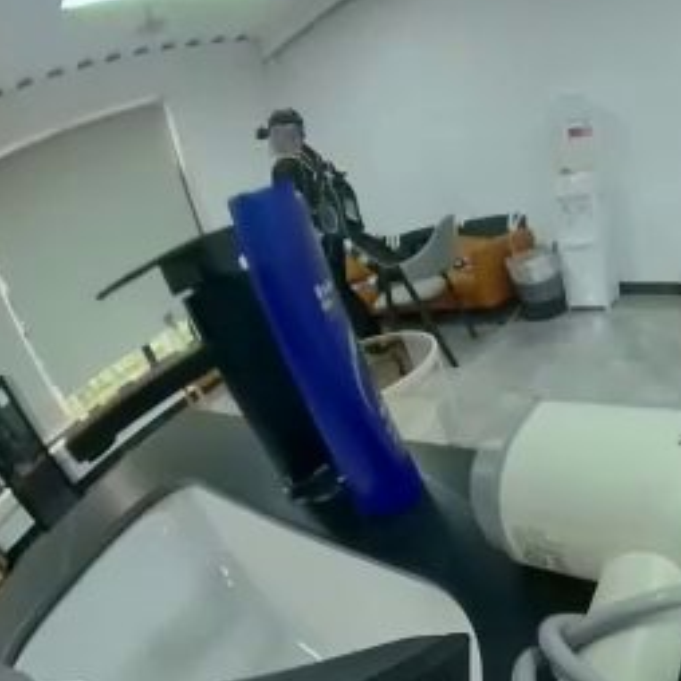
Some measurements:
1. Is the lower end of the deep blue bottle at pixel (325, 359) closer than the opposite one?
No.
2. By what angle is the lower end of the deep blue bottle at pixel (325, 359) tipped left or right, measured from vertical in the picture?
Right by 22°.
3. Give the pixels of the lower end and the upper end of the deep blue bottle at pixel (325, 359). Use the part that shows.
(398, 512) and (264, 185)
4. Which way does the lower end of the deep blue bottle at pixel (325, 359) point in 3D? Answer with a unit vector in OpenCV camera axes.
[0.35, 0.91, 0.20]
